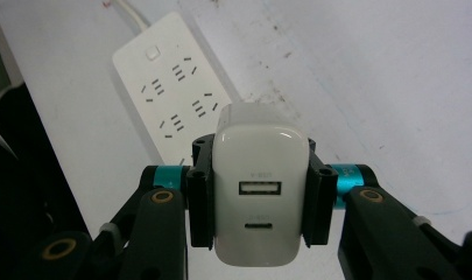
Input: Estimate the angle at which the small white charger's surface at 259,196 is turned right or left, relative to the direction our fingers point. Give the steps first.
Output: Normal (right, down, forward): x=0.02, y=0.27, z=-0.96
Fingers: x=-0.05, y=-0.31, z=0.95
Result: 2° left.
